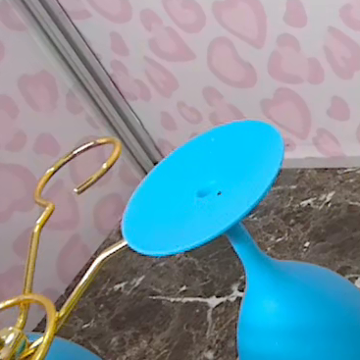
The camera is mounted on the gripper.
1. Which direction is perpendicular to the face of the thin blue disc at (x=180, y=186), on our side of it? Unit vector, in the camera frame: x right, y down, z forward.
(-0.51, -0.72, -0.48)
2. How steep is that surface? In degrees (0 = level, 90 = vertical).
1°
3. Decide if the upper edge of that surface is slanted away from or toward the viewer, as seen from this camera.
Away from the viewer
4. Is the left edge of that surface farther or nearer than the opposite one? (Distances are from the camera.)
Farther
